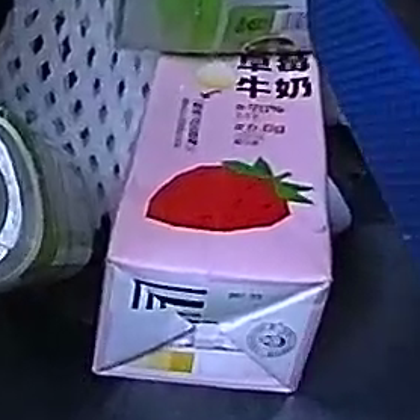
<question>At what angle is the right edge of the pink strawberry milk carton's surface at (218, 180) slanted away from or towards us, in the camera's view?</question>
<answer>Towards by 1°</answer>
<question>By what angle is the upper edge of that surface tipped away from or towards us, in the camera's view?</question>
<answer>Away by 51°</answer>
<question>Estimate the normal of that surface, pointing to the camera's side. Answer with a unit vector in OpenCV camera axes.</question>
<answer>[-0.01, -0.76, -0.65]</answer>
